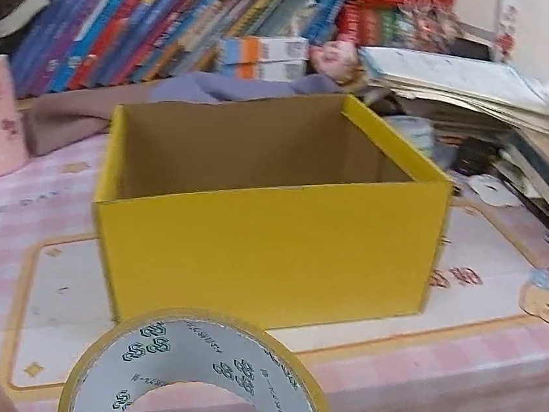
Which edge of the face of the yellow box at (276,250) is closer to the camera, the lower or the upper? The upper edge.
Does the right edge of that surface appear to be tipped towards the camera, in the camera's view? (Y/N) N
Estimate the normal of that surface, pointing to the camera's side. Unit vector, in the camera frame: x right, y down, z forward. [0.21, 0.48, -0.85]
